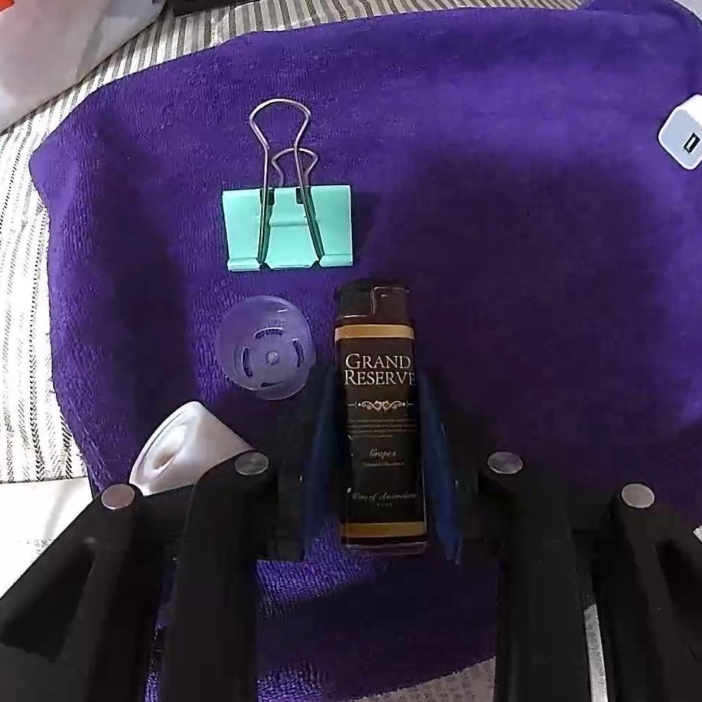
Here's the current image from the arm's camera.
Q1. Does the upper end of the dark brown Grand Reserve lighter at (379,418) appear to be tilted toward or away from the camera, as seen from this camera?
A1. Away.

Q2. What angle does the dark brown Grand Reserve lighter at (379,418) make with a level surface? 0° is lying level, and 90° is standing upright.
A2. 2 deg.

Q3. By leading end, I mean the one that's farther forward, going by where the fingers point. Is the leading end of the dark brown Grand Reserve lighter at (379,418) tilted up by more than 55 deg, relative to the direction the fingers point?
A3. Nope.

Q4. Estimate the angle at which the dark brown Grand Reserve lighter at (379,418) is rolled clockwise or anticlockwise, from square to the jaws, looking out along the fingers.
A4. Anticlockwise by 6 deg.

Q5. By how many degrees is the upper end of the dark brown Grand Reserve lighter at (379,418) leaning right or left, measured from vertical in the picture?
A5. Left by 4 deg.

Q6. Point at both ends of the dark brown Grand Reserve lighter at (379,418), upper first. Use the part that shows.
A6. (369,280) and (390,554)

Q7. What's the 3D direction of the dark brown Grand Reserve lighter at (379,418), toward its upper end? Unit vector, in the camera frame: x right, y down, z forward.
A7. x=-0.05, y=-0.95, z=0.31

